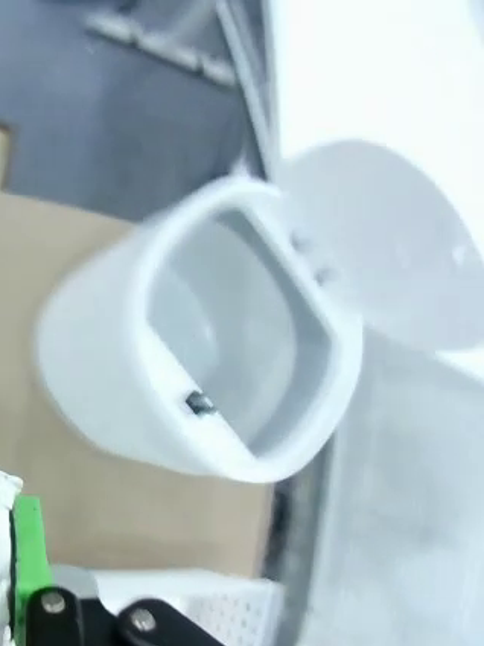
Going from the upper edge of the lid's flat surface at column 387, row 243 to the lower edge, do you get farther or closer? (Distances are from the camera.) farther
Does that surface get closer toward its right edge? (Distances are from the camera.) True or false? true
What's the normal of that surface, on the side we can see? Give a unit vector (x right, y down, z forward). [-0.70, 0.64, -0.32]
